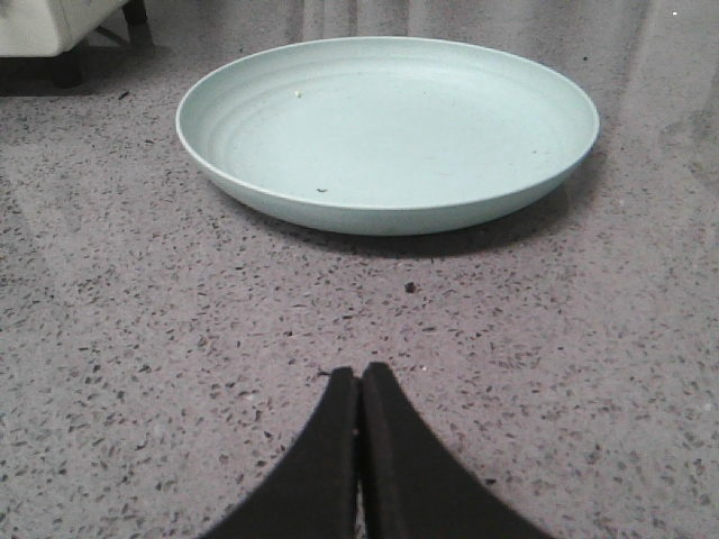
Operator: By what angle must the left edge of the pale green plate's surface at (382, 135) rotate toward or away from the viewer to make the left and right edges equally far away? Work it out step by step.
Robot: Normal (right, down, forward): x=-0.01, y=-0.75, z=-0.66
Result: turn it away from the viewer by 2 degrees
